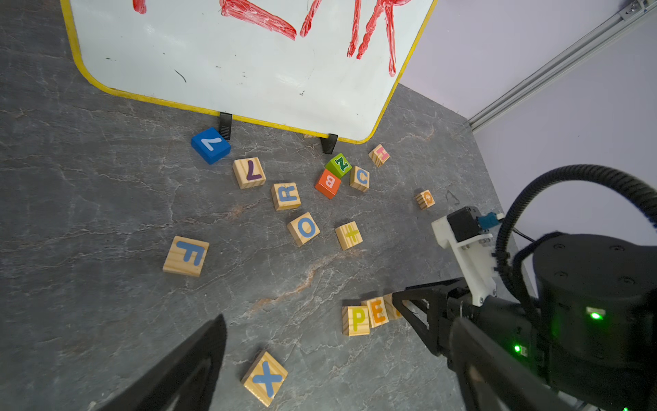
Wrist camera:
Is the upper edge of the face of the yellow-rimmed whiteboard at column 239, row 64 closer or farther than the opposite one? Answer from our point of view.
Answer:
closer
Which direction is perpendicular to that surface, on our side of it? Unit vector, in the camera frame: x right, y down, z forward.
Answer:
[0.36, 0.67, -0.65]
